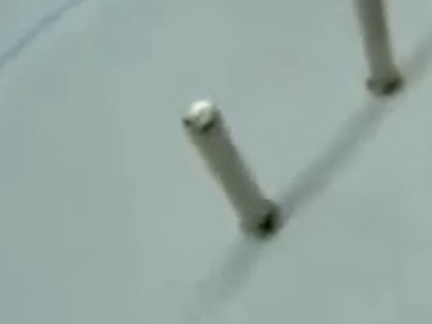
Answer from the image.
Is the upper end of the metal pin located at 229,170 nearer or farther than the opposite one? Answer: nearer
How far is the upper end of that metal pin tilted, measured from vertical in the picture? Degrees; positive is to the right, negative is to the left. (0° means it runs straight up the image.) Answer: -31
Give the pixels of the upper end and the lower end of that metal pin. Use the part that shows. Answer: 192,104 and 270,234
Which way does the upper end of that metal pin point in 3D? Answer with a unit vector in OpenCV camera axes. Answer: (-0.40, -0.62, -0.67)
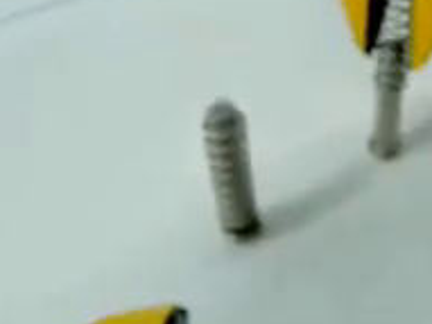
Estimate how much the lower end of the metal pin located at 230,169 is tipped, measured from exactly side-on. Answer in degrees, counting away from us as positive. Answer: 41
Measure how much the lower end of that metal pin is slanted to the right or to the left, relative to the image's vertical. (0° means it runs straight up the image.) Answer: to the right by 8°
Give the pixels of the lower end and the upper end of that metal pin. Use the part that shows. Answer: 241,237 and 222,100
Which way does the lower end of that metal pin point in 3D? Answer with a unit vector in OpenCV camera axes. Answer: (0.11, 0.77, 0.62)
